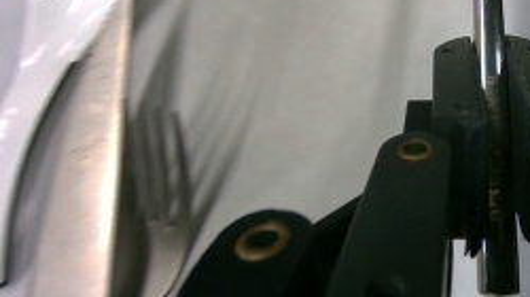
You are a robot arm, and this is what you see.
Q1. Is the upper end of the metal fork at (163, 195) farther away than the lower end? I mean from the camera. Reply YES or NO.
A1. YES

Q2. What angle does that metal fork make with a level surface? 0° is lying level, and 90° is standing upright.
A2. 1 degree

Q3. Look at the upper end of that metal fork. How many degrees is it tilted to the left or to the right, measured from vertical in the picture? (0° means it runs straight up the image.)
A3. 5 degrees left

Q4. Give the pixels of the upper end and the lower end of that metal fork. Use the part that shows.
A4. (156, 105) and (171, 292)

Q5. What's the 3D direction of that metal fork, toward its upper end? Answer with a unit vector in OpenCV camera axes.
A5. (-0.18, -0.96, 0.20)

